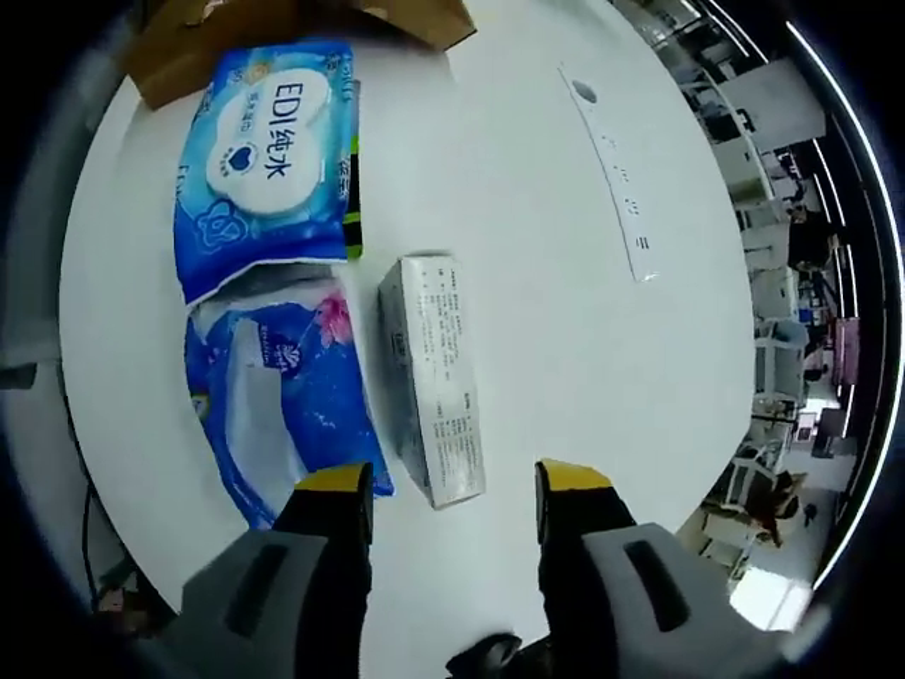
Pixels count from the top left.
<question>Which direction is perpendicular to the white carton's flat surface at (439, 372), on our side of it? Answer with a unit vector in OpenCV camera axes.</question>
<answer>[0.37, 0.00, -0.93]</answer>
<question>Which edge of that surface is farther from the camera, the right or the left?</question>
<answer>right</answer>
